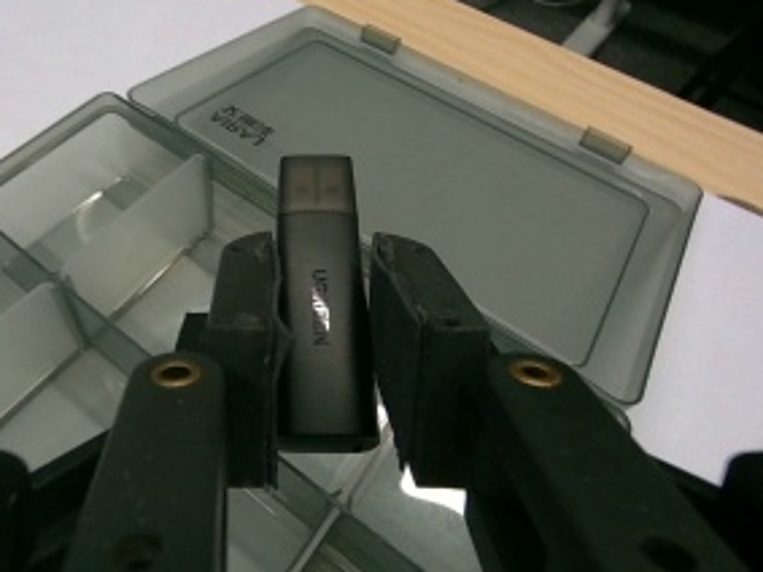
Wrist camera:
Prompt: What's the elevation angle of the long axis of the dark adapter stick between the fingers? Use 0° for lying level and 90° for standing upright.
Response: 13°.

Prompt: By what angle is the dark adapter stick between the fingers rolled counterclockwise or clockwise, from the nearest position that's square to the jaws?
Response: Counterclockwise by 1°.

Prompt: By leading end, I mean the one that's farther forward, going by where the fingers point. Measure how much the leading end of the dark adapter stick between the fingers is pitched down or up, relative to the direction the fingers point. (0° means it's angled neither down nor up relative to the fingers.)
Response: Up by 50°.

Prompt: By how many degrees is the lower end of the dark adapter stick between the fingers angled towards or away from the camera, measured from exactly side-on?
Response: Towards the camera by 18°.

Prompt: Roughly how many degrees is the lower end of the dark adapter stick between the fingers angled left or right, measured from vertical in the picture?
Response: Right by 2°.

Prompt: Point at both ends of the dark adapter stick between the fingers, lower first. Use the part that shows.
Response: (331, 451) and (319, 155)

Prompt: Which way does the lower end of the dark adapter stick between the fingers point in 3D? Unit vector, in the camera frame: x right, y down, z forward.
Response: (0.07, 0.95, -0.32)

